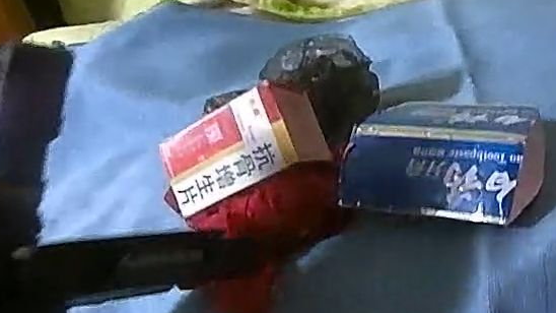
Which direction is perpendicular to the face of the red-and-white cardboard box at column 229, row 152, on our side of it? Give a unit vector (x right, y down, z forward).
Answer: [-0.47, -0.01, -0.88]
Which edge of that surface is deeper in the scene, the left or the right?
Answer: The left edge
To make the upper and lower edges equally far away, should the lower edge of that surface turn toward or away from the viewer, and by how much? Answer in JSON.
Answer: {"turn": "away", "degrees": 1}
